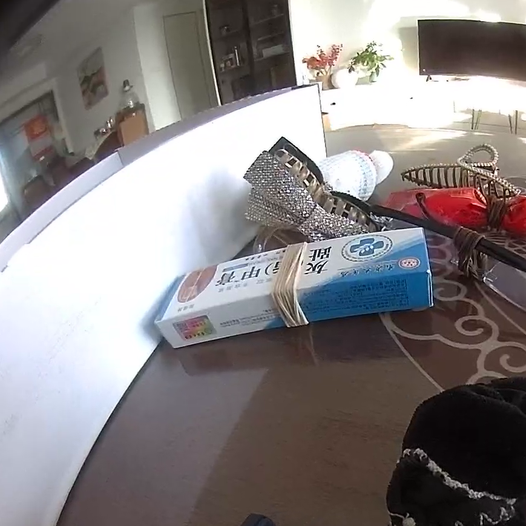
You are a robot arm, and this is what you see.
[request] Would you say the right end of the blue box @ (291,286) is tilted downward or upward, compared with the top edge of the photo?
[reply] Upward
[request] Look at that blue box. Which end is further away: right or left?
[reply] The left end
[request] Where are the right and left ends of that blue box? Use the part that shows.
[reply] (431,263) and (155,323)
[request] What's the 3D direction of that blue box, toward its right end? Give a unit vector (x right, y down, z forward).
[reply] (0.92, -0.20, -0.33)
